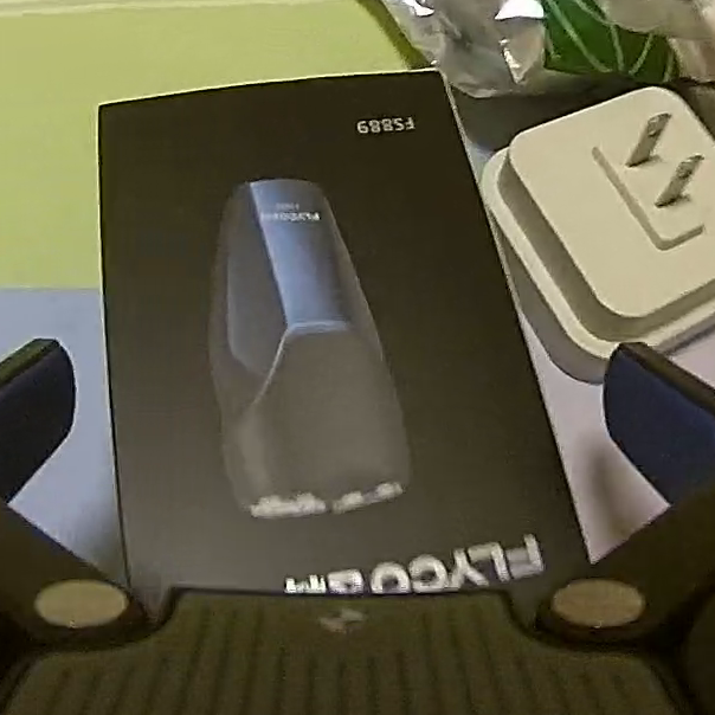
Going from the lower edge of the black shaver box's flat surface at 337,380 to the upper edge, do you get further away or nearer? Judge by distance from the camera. further away
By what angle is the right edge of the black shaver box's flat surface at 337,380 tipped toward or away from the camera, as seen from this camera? 4° away
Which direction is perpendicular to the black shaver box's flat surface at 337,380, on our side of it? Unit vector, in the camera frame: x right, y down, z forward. [0.08, -0.39, -0.92]
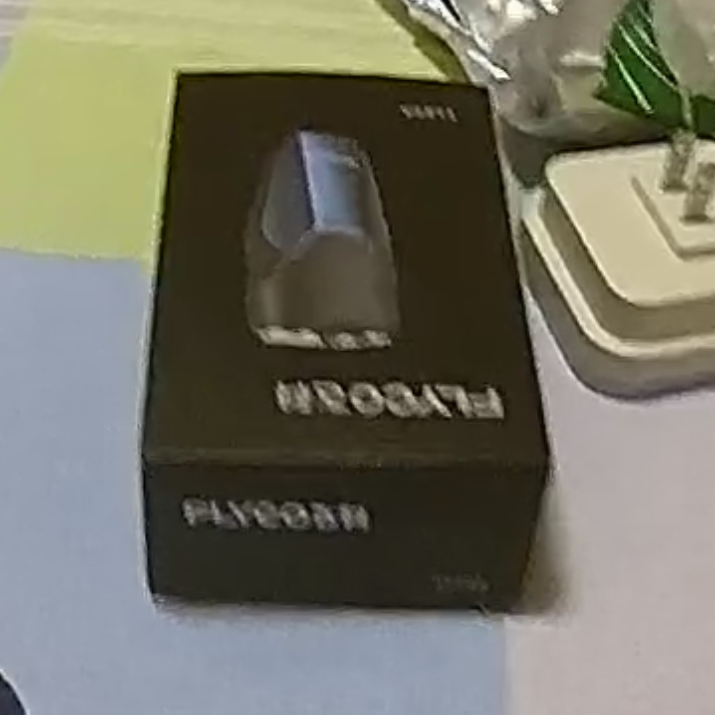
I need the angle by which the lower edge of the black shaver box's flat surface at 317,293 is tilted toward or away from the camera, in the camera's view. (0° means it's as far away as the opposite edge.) 47° toward
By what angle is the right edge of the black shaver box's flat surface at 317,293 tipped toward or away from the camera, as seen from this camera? 4° away
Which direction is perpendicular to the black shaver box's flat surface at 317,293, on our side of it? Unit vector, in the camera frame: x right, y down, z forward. [0.07, -0.70, -0.72]
